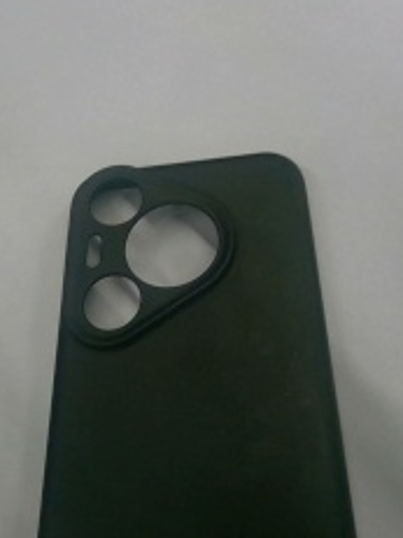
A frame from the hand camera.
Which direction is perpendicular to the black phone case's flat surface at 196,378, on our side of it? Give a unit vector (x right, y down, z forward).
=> x=-0.13, y=-0.43, z=-0.89
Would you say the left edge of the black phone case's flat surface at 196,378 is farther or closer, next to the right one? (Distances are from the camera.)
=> farther
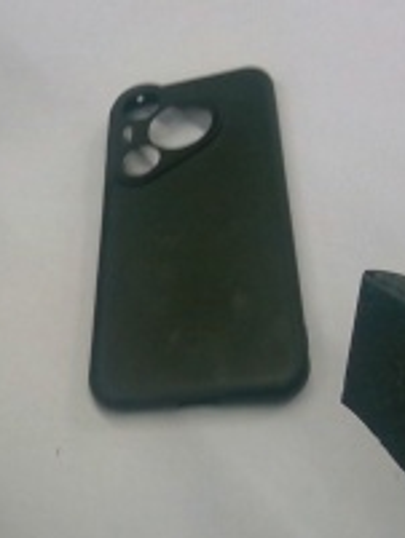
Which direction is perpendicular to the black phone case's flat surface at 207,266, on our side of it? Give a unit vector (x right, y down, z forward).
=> x=-0.18, y=-0.55, z=-0.81
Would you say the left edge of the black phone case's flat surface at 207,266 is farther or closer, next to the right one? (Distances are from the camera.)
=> farther
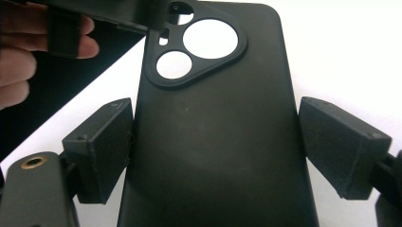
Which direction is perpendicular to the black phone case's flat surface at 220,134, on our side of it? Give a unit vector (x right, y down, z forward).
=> x=0.01, y=-0.35, z=-0.94
